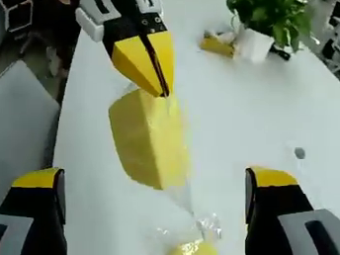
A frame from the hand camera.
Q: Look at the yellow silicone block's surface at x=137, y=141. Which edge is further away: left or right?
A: left
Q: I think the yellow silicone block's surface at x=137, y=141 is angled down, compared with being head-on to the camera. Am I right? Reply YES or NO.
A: YES
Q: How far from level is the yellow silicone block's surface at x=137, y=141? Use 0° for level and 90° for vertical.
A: 72°
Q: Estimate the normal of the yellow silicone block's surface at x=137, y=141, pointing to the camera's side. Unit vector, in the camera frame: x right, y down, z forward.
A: [-0.66, 0.25, -0.71]
